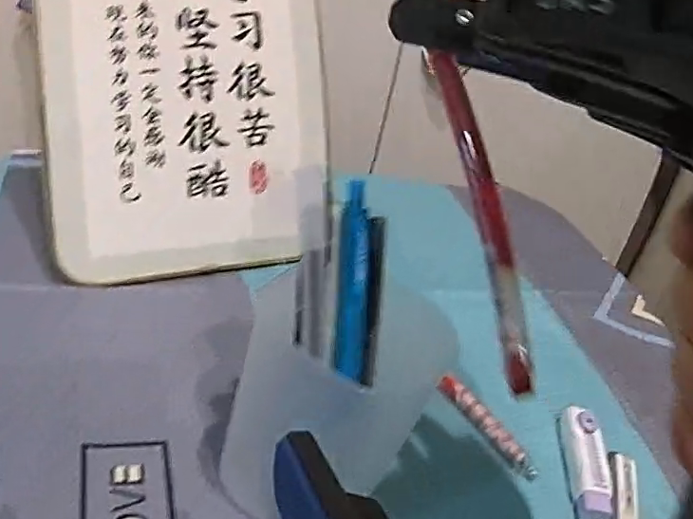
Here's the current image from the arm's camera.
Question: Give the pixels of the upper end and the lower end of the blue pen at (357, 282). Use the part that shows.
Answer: (360, 179) and (349, 384)

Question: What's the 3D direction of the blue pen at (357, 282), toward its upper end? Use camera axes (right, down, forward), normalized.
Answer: (0.05, -0.99, -0.09)

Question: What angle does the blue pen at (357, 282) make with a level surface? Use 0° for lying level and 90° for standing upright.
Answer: 62 degrees

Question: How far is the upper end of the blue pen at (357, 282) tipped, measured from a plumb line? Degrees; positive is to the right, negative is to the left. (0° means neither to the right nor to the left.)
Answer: -17

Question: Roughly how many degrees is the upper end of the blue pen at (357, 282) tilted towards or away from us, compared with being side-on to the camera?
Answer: towards by 8 degrees

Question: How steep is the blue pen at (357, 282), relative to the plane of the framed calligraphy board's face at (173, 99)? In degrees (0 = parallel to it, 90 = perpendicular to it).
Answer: 3 degrees

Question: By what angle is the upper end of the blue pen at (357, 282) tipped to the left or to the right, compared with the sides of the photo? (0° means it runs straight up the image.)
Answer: right by 3 degrees

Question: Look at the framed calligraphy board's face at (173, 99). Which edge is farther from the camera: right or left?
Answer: right

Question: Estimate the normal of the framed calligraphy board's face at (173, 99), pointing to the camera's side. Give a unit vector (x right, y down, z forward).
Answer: (0.61, 0.14, -0.78)

